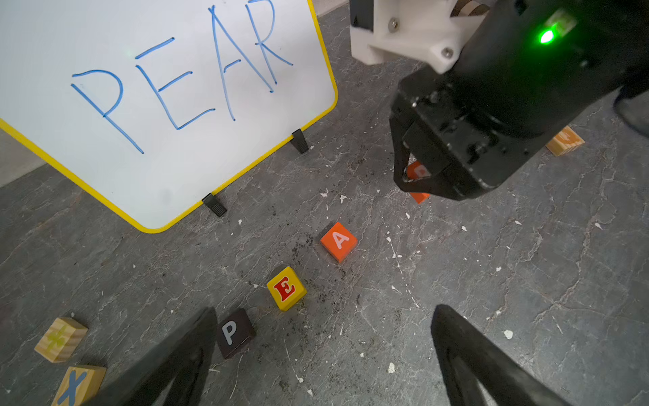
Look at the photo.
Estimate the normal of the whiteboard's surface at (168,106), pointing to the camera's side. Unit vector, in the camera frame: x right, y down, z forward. x=0.55, y=0.43, z=-0.72
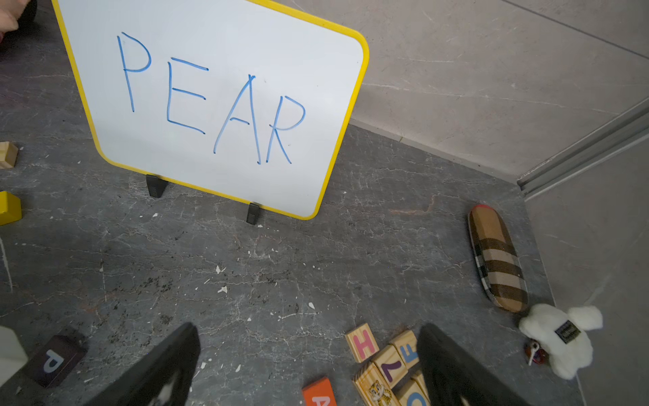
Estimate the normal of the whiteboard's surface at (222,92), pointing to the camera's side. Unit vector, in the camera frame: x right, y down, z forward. x=-0.05, y=0.57, z=-0.82
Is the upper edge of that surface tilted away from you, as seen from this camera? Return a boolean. False
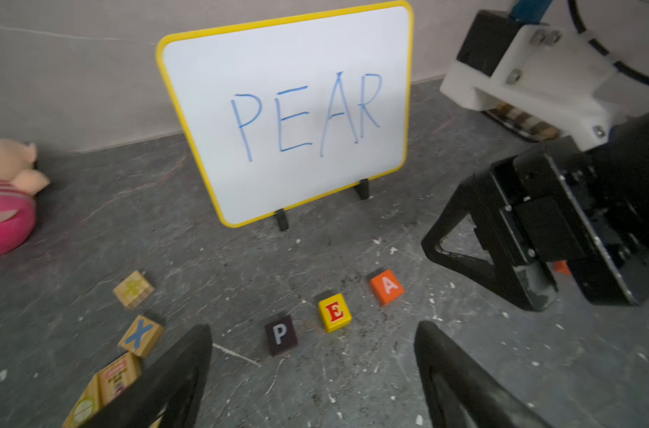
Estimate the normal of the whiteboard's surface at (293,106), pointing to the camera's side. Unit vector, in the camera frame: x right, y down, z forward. x=0.41, y=0.46, z=-0.79
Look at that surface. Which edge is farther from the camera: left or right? The right edge.
